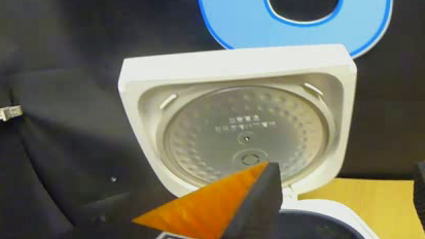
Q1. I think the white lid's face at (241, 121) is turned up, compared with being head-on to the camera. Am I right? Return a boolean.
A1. False

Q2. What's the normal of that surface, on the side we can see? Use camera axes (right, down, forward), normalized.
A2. (0.07, 0.64, -0.76)

